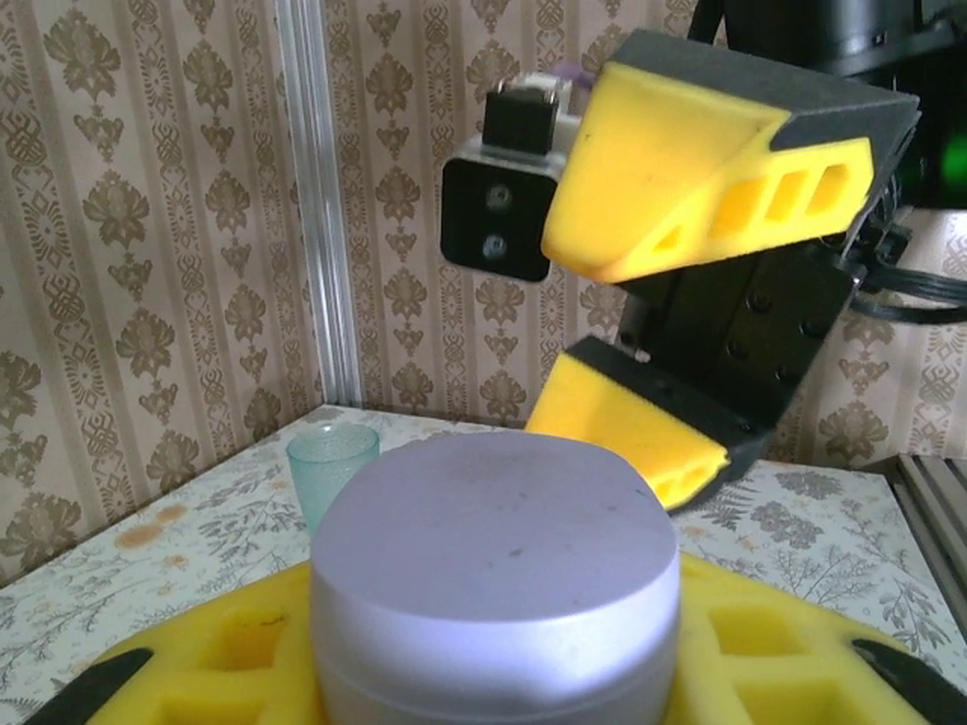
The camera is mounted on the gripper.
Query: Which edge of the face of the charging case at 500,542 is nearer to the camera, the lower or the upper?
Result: The lower edge.
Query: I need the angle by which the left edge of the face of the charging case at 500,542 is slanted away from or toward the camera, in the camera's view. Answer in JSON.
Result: {"direction": "toward", "degrees": 1}
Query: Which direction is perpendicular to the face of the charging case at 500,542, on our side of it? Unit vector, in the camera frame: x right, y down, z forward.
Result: x=0.00, y=-0.96, z=-0.28
